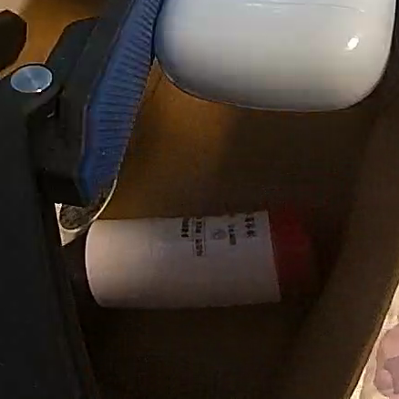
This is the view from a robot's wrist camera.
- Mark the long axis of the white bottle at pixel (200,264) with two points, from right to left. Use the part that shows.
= (315,257) and (84,259)
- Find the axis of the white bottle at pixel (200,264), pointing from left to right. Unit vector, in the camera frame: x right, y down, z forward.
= x=0.99, y=-0.04, z=-0.12
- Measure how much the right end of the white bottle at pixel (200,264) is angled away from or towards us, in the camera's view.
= 8° towards us
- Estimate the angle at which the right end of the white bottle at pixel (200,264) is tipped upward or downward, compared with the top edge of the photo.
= 1° upward
